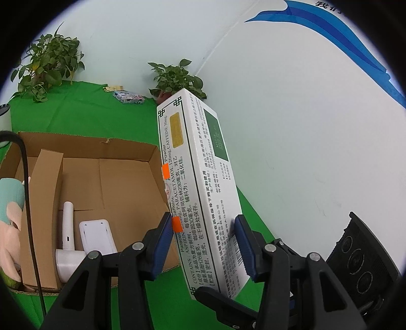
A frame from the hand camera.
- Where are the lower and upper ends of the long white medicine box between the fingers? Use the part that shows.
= (222,301) and (183,89)
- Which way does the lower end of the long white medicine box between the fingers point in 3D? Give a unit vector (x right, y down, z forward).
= (0.18, 0.94, -0.30)
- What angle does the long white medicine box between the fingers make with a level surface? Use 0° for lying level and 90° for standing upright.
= 27 degrees
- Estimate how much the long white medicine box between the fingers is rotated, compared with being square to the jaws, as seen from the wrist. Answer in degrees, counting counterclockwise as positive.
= 12
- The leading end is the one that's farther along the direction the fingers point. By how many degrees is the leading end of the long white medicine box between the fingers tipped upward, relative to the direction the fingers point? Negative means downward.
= 61
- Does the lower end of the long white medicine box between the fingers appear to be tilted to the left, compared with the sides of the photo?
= no
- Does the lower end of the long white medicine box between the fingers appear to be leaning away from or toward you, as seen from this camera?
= toward
